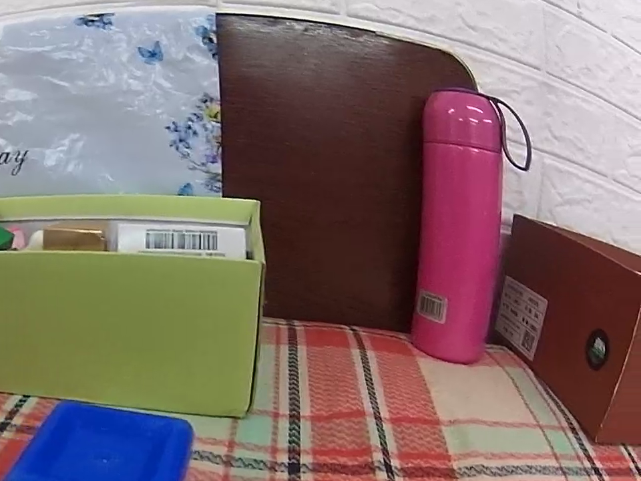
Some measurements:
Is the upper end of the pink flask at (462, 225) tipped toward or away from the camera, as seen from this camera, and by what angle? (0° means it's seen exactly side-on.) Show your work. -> Ends: upper (458, 89); lower (447, 360)
Axis, lower to upper (right, down, forward): x=0.04, y=-0.99, z=-0.12
Result: 4° toward
